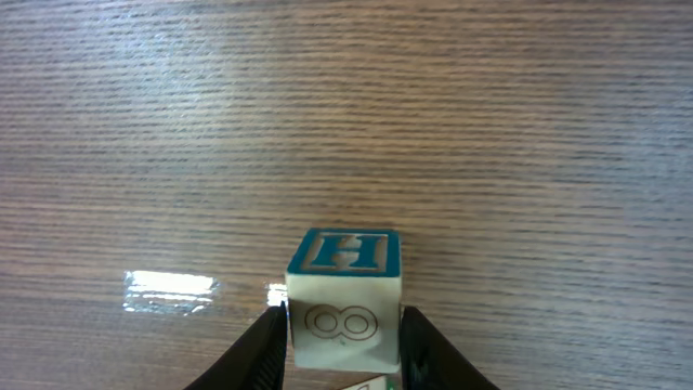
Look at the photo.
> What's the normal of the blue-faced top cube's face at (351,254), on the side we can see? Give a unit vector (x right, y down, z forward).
[0.00, -0.95, -0.32]
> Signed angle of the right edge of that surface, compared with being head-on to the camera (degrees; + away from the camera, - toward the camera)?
0
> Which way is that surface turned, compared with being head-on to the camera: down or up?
Up.
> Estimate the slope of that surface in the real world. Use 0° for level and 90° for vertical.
89 degrees.
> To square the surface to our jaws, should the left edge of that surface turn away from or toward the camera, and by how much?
Turn it 1 degree toward the camera.
